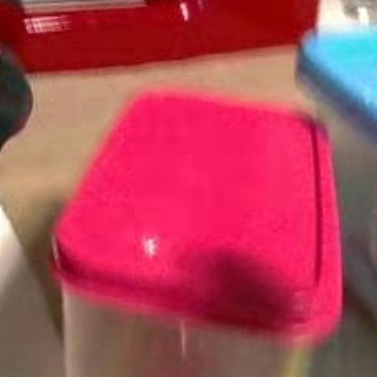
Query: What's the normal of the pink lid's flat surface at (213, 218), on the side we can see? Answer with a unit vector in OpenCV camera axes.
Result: x=0.08, y=-0.82, z=-0.57
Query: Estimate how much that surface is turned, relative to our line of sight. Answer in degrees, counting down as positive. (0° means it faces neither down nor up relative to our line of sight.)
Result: -53
